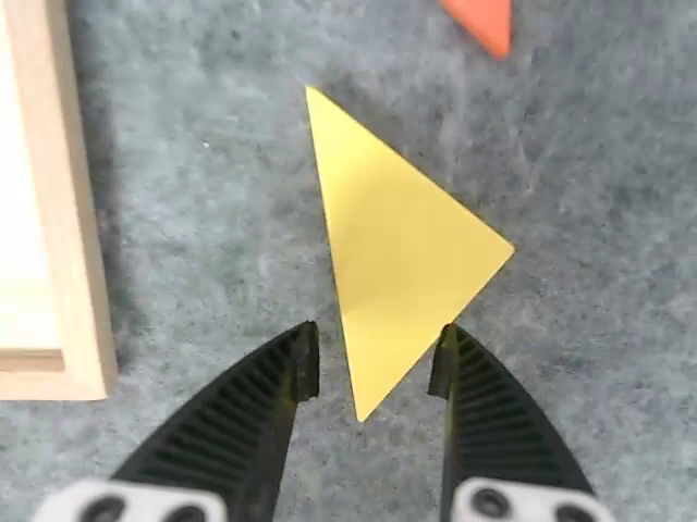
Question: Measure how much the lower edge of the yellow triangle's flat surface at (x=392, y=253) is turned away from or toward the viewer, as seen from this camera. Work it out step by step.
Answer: Normal (right, down, forward): (0.01, 0.30, -0.96)
Result: away by 16°

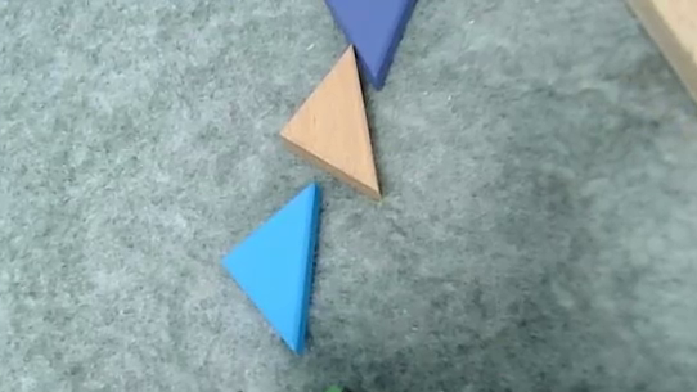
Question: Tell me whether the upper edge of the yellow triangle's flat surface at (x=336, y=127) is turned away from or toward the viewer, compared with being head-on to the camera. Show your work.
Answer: Normal (right, down, forward): (-0.24, -0.41, -0.88)
Result: away

